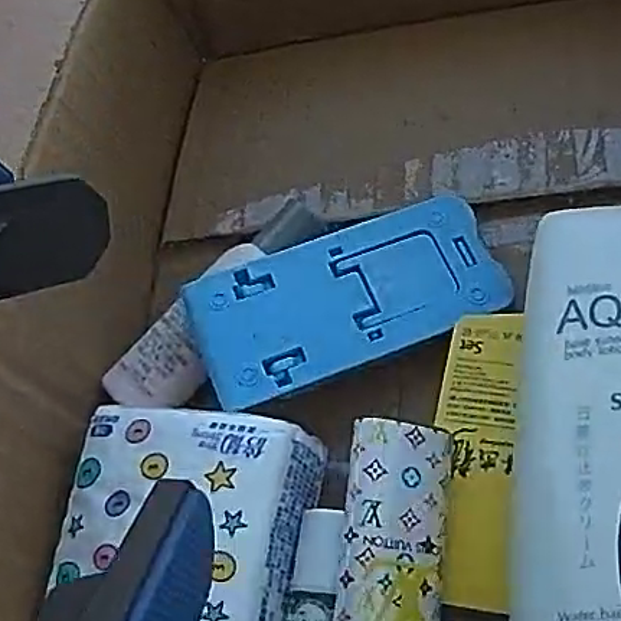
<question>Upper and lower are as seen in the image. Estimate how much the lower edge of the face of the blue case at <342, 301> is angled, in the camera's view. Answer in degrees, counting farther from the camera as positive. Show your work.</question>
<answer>Normal (right, down, forward): [-0.05, -0.45, -0.89]
Result: -27</answer>
